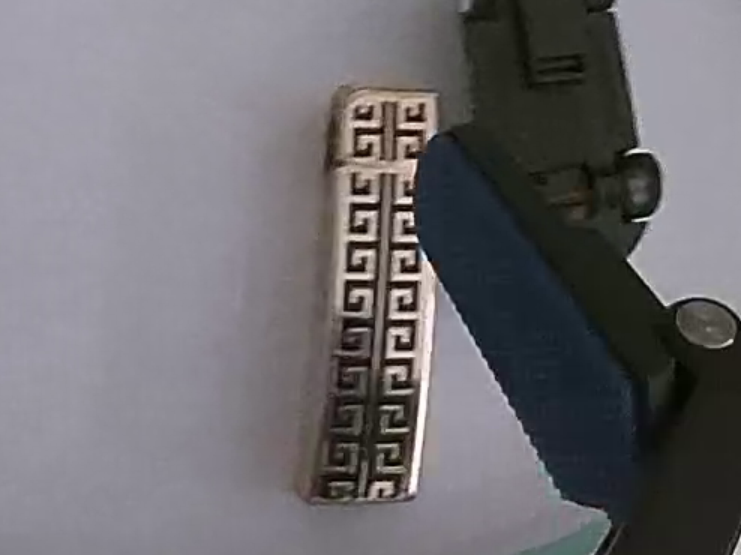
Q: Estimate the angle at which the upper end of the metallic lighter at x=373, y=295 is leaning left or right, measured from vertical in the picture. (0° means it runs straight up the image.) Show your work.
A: Ends: upper x=365, y=86; lower x=368, y=502
Result: 0°
